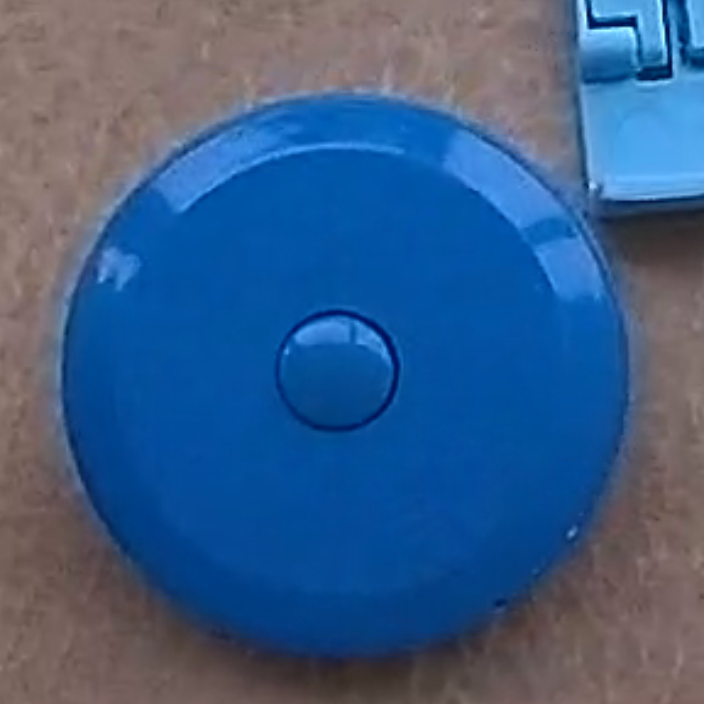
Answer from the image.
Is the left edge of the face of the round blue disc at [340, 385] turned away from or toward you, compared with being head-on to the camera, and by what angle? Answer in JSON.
{"direction": "away", "degrees": 5}
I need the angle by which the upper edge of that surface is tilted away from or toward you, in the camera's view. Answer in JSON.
{"direction": "away", "degrees": 3}
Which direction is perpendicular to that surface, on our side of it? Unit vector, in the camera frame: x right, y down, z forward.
x=-0.08, y=-0.07, z=-0.99
